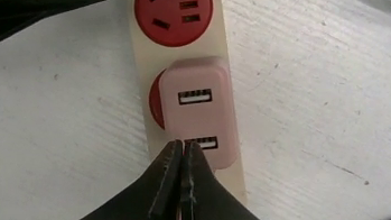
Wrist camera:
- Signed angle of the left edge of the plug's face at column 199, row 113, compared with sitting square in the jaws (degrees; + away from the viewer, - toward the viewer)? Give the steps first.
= Normal (right, down, forward): (-0.01, 0.13, -0.99)
Line between the fingertips: (1.00, 0.01, -0.01)
Result: 0
